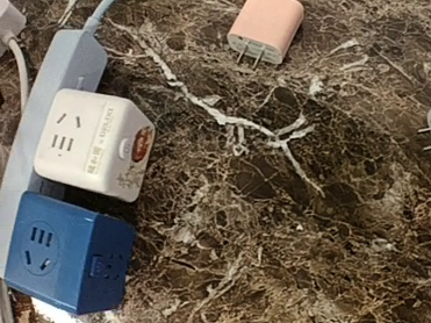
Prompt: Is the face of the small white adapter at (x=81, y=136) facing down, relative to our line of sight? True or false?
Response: false

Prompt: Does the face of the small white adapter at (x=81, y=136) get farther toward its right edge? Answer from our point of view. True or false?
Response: false

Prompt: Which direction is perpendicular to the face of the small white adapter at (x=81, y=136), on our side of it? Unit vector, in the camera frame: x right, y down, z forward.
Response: [-0.26, -0.24, -0.94]

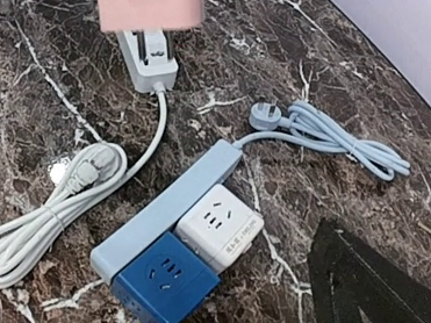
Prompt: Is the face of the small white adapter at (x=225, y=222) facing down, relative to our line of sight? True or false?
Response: false

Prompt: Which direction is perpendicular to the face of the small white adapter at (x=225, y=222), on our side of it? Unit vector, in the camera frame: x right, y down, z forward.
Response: [0.26, -0.50, -0.82]

